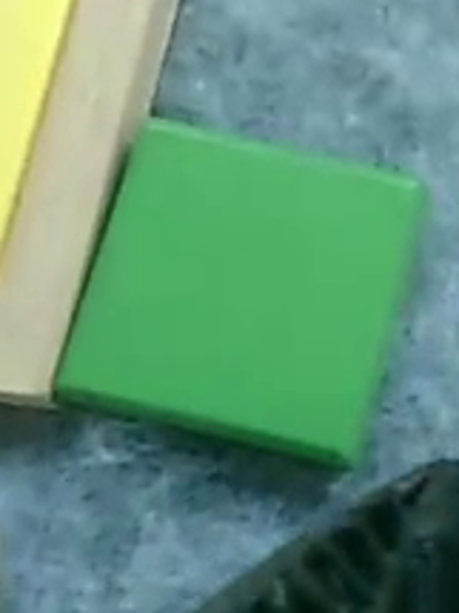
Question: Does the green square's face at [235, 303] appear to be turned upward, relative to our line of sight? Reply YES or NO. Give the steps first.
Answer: Normal (right, down, forward): [-0.20, -0.25, -0.95]
Result: YES

